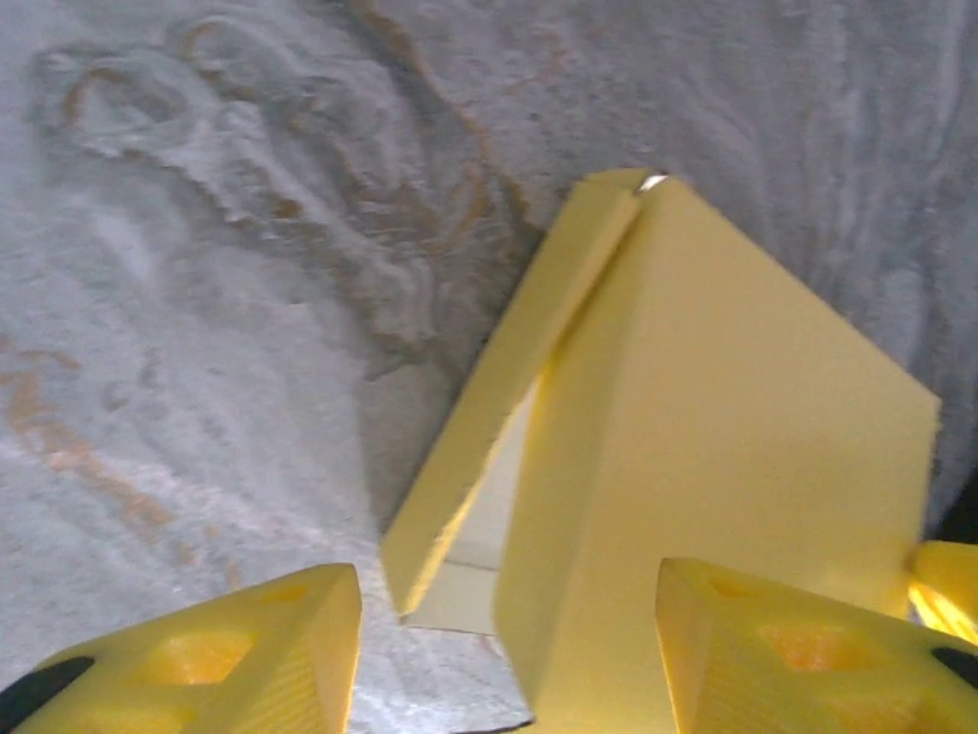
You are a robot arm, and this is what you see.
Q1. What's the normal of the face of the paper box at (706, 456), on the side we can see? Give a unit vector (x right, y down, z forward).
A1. x=0.56, y=0.02, z=-0.83

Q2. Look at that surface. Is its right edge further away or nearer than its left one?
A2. further away

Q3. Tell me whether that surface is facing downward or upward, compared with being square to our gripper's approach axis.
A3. upward

